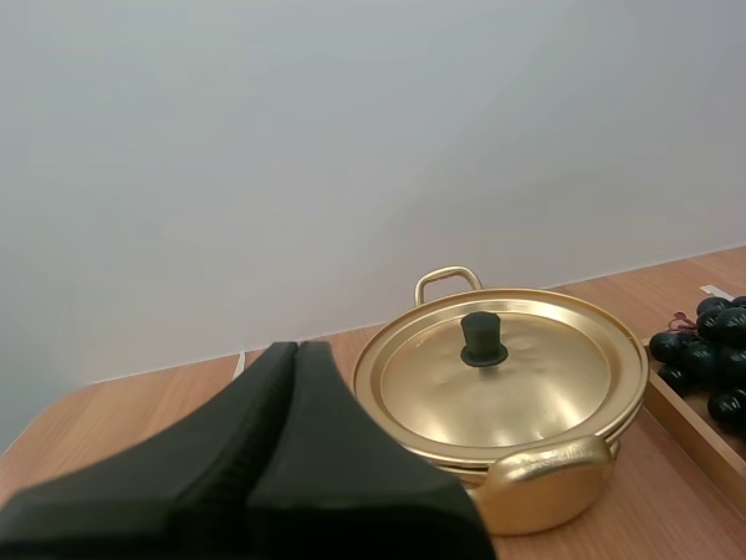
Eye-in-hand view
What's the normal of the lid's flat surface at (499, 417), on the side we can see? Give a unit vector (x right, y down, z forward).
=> [-0.17, -0.89, -0.42]
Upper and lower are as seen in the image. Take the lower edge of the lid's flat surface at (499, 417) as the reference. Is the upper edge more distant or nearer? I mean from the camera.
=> more distant
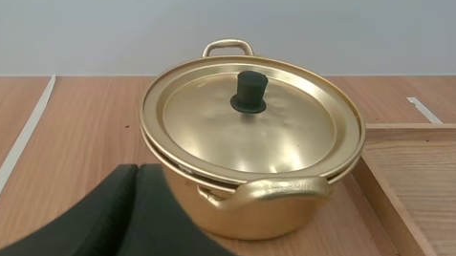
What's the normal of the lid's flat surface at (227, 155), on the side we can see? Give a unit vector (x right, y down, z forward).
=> [0.11, -0.80, -0.59]
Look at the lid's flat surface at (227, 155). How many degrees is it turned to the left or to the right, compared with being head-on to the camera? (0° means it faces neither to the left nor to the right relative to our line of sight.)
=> 10° right
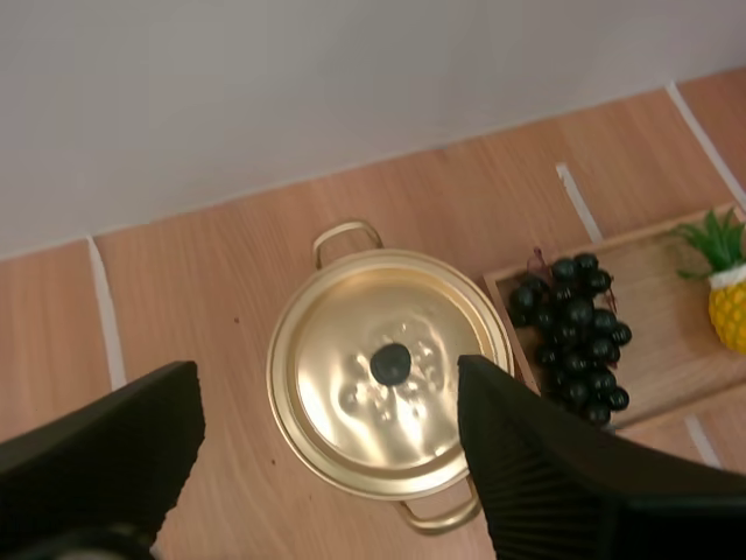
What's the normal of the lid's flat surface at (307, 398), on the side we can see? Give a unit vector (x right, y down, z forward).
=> [0.02, -0.29, -0.96]
